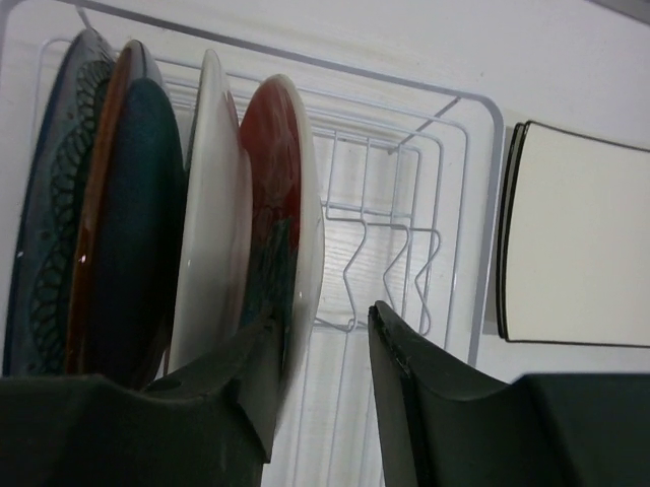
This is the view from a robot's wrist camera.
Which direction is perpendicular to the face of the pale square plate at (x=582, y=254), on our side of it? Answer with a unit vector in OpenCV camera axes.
x=0.25, y=0.03, z=-0.97
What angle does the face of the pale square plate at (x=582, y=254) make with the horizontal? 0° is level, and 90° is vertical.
1°
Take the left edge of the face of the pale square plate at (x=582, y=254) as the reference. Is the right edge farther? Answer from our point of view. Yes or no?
Yes
